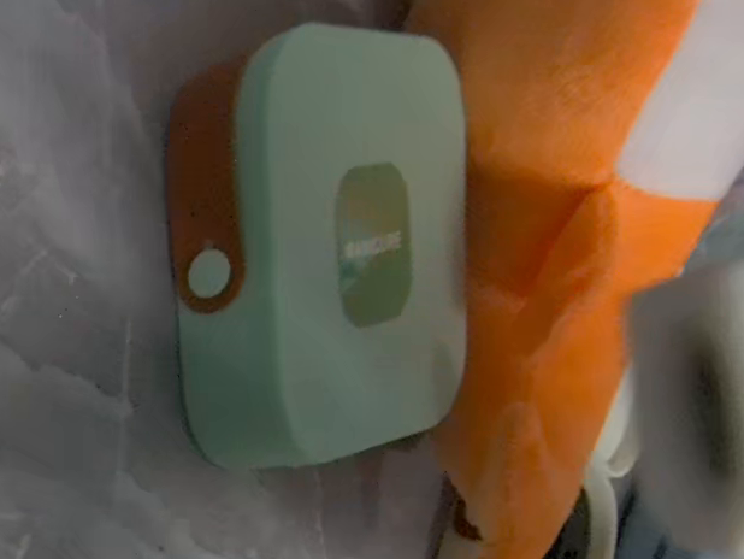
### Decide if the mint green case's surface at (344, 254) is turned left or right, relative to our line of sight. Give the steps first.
Normal (right, down, forward): x=0.89, y=-0.13, z=-0.43
Result: right

